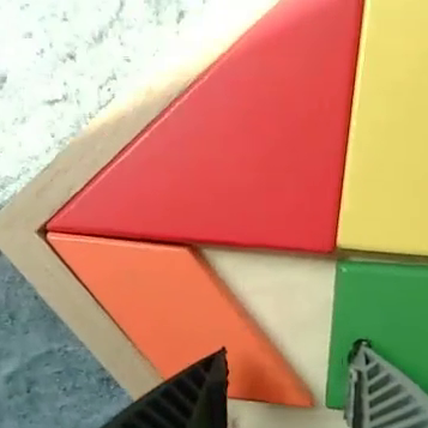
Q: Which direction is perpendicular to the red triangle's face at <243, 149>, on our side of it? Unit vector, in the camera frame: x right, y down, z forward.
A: [-0.17, 0.03, -0.99]
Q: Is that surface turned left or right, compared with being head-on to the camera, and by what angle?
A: 6 deg left.
